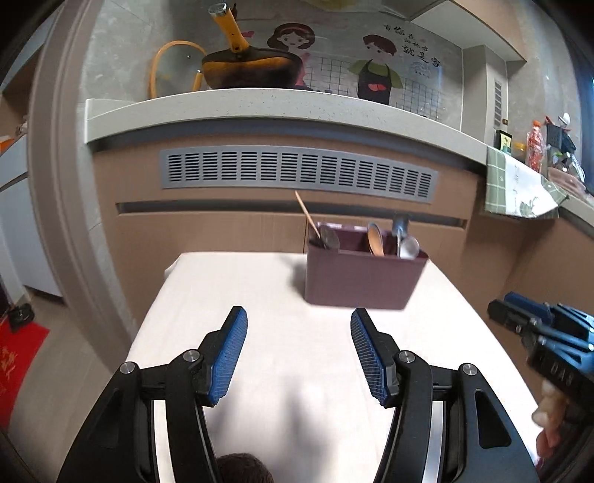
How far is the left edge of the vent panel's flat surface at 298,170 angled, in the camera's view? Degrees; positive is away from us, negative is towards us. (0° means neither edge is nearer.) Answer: -5
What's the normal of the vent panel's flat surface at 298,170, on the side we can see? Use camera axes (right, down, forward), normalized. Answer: x=0.08, y=0.43, z=-0.90
